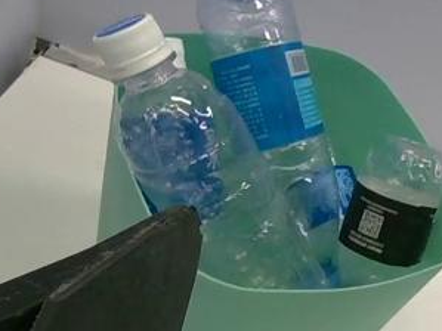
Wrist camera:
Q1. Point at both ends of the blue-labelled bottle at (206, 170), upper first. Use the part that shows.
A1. (109, 26) and (298, 305)

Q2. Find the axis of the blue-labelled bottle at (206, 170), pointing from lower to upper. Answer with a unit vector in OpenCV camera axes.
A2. x=-0.48, y=-0.75, z=-0.46

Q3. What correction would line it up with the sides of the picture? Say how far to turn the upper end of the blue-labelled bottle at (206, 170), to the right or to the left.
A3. Turn it to the right by 34 degrees.

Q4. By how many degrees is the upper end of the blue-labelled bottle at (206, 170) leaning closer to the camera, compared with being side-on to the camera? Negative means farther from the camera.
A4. 29

